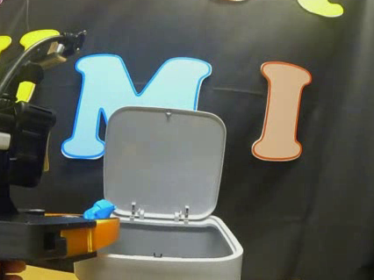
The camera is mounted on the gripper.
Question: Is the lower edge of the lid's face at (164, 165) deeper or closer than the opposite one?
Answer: Deeper

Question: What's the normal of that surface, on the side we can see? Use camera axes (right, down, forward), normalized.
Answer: (0.08, 0.09, -0.99)

